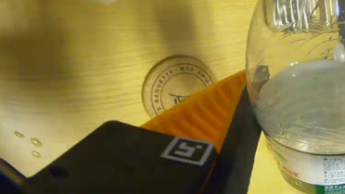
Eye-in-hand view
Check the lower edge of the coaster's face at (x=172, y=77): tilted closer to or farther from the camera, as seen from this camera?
farther from the camera
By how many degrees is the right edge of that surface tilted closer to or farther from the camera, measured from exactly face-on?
farther from the camera by 34°
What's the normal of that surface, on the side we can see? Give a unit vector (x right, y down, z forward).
x=0.54, y=0.23, z=-0.81
